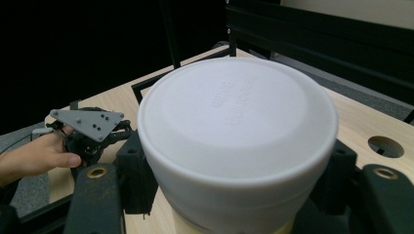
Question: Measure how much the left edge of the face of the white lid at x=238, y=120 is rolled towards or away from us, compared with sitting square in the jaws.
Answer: 2 degrees away.

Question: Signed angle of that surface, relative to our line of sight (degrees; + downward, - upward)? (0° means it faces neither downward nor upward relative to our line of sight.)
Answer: -45

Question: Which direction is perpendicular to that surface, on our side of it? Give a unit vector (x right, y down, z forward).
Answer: [-0.03, -0.72, -0.69]

